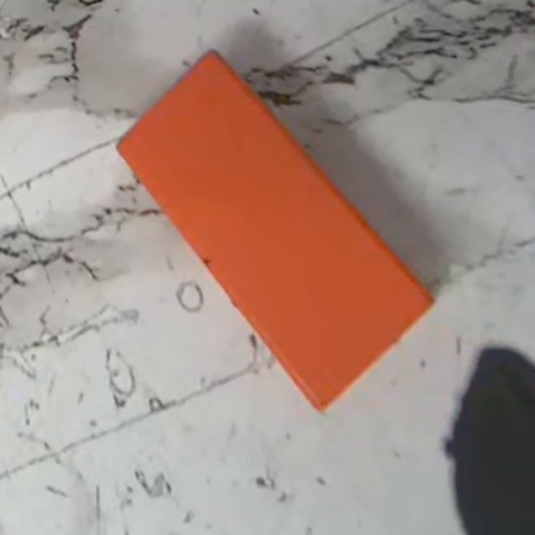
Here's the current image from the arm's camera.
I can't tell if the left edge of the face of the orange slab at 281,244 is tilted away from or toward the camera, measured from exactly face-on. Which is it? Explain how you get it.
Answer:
Normal (right, down, forward): (-0.18, 0.01, -0.98)
Result: Away from the camera
